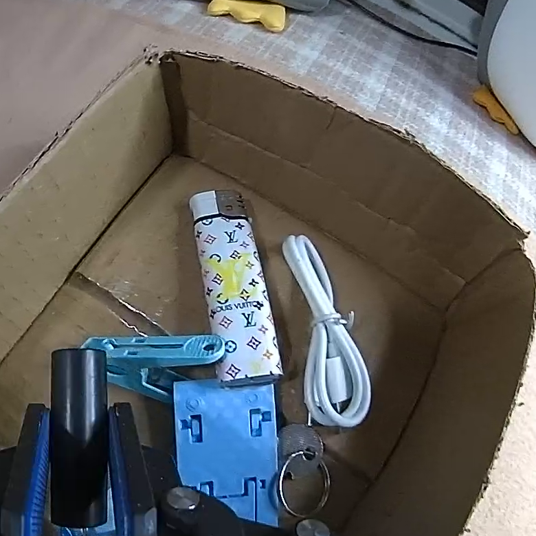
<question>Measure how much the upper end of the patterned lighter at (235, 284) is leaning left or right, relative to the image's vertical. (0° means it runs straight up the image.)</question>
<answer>13° left</answer>
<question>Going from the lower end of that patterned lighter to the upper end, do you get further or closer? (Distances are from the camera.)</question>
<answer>further</answer>
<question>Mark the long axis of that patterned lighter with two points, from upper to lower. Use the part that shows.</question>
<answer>(211, 189) and (254, 381)</answer>
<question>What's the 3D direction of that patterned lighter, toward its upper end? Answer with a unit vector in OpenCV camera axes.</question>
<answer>(-0.24, -0.84, 0.49)</answer>
